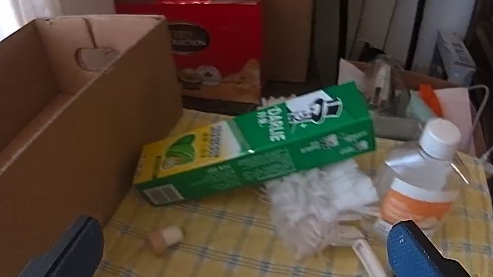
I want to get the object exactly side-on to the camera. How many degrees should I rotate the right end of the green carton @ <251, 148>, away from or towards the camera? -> Turn it 14° away from the camera.
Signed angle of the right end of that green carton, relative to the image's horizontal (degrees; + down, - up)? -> -16
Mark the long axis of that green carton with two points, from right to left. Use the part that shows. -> <369, 112> and <133, 182>
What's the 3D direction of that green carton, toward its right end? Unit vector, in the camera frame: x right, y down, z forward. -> x=0.93, y=-0.28, z=-0.22
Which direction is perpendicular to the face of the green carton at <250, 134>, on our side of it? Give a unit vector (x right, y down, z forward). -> x=-0.36, y=-0.67, z=-0.65
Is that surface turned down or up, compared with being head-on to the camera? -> Up.
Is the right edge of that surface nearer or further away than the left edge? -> Nearer.
